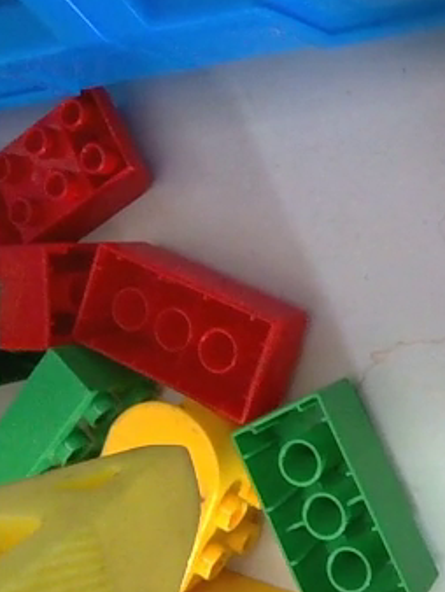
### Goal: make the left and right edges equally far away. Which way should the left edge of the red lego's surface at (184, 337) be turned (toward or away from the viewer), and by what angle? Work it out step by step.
Normal (right, down, forward): [-0.53, 0.00, -0.85]
Result: turn it 35 deg toward the viewer

